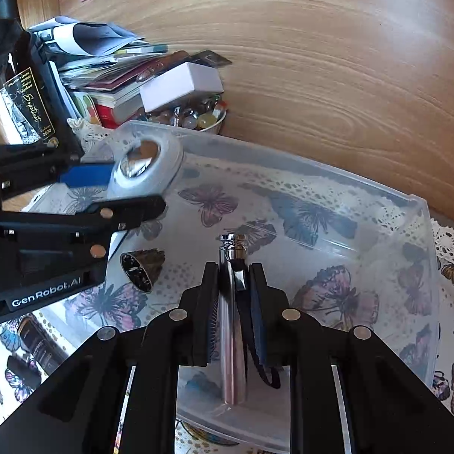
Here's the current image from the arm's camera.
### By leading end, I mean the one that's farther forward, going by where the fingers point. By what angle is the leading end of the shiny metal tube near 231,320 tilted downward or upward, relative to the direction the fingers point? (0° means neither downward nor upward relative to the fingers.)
59° upward.

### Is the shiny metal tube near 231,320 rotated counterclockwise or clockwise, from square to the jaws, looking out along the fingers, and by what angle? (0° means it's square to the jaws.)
3° counterclockwise.

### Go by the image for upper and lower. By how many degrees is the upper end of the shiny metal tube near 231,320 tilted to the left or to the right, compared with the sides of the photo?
3° to the left.

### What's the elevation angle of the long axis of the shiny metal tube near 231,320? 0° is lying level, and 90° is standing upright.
24°.

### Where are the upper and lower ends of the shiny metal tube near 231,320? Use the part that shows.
227,234 and 235,404

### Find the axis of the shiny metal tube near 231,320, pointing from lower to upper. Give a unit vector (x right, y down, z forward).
x=-0.04, y=-0.97, z=0.22

